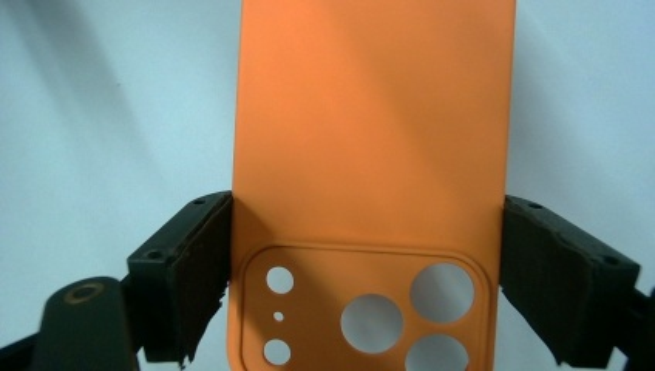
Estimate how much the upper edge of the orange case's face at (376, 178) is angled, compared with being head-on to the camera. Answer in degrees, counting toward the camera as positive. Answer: -6
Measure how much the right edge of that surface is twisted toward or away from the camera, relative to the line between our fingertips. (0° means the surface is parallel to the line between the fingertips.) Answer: 5 degrees toward
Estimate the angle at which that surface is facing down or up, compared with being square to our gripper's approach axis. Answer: 22 degrees up
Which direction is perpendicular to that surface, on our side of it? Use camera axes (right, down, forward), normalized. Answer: x=-0.08, y=-0.08, z=-0.99
